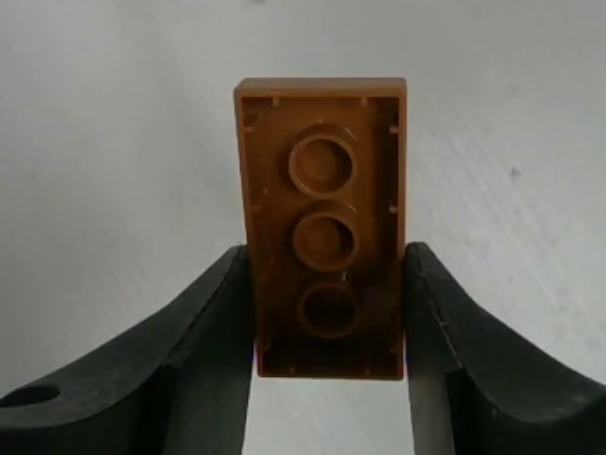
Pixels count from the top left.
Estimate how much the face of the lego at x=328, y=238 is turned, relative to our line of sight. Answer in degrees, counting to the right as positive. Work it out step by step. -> Normal (right, down, forward): (-0.08, 0.41, -0.91)
Result: -3
